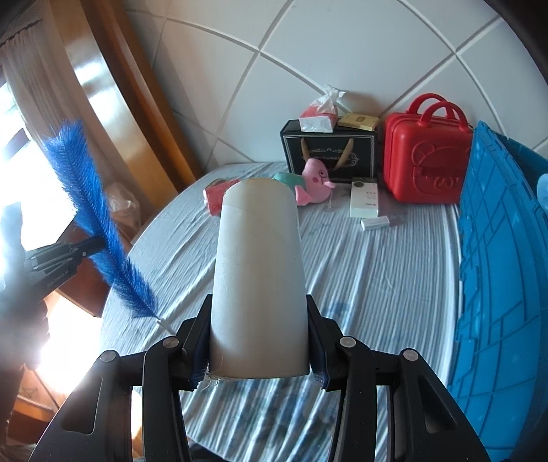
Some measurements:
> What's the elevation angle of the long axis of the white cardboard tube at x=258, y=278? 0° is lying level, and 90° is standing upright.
11°
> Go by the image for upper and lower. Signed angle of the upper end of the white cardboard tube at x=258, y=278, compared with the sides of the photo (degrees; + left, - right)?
0
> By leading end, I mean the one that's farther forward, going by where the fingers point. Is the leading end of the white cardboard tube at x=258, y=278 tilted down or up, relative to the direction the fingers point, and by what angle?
up by 46°
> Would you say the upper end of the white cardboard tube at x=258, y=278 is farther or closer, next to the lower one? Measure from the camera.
farther
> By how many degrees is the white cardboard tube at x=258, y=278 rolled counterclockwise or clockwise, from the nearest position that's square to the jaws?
counterclockwise by 1°
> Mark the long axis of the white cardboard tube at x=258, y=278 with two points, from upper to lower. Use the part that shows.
x=257, y=178 and x=258, y=378
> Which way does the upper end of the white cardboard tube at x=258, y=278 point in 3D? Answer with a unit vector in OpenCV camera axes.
(-0.04, -0.84, 0.54)
